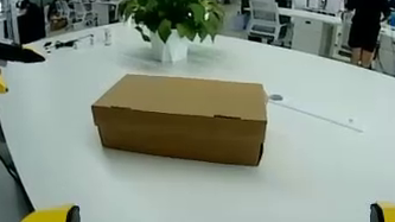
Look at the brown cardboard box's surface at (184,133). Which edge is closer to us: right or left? right
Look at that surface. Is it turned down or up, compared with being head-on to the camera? down
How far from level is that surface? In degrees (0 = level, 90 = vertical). 88 deg
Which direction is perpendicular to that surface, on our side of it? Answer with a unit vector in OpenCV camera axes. (-0.18, 0.49, -0.85)
